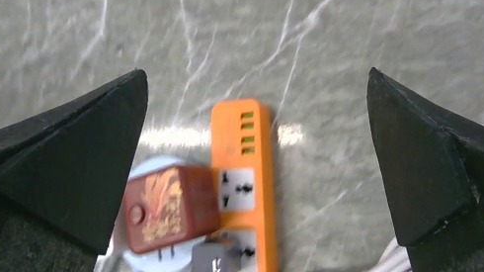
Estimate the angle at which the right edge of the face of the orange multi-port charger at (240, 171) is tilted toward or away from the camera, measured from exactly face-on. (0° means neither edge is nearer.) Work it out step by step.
Normal (right, down, forward): [-0.35, -0.10, -0.93]
Result: Toward the camera by 21°.
